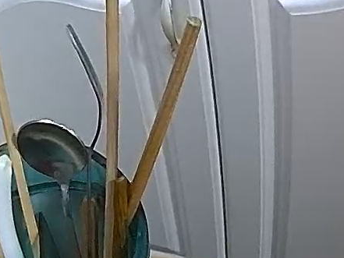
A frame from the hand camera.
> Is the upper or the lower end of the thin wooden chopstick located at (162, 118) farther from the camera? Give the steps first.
Ends: upper (197, 18); lower (126, 219)
Axis, lower to upper (right, down, forward): [0.27, -0.71, -0.65]
Result: Lower
